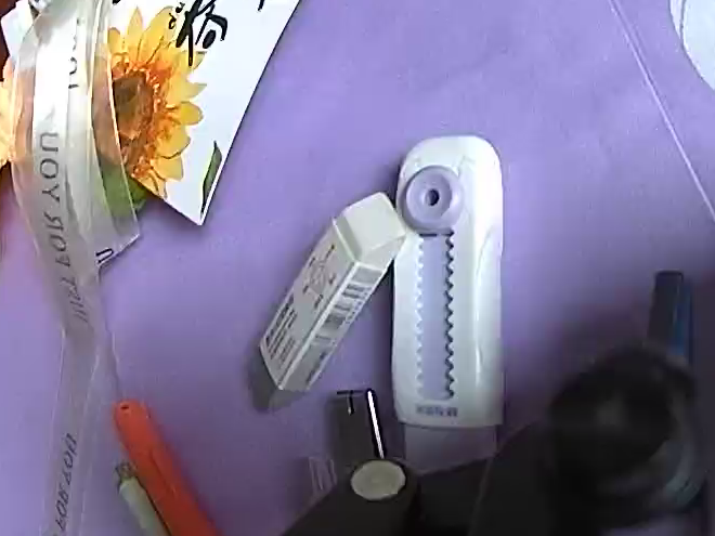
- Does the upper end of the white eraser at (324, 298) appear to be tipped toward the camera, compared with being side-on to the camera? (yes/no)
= Yes.
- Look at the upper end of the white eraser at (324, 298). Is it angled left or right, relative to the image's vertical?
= Right.
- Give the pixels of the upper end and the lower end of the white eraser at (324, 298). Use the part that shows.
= (390, 198) and (264, 400)
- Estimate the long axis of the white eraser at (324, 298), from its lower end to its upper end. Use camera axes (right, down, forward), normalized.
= (0.52, -0.74, -0.42)
